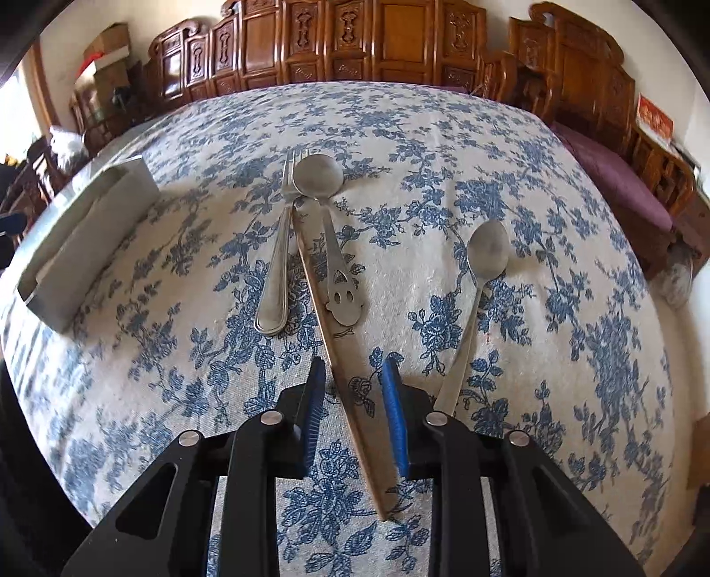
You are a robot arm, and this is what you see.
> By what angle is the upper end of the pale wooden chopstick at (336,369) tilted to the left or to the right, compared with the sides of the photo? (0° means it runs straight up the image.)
17 degrees left
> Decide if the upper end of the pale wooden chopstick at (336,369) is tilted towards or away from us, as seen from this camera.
Away
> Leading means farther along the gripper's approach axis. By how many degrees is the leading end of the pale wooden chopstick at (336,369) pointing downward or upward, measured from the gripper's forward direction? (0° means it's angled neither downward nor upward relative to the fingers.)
41 degrees up
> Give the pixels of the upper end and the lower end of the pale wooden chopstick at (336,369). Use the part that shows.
(294,213) and (385,520)
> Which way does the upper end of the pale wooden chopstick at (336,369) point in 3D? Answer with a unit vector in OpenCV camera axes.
(-0.29, -0.77, 0.56)
